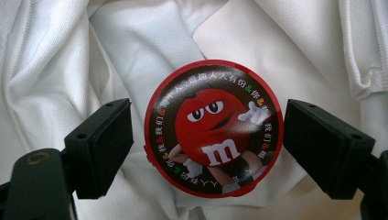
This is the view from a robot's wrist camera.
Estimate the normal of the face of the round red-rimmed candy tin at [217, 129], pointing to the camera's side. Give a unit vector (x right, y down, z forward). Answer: [-0.01, 0.03, -1.00]
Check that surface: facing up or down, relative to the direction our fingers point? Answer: up
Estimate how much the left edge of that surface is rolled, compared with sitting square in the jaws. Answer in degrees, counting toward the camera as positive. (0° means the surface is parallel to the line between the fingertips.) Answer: -1
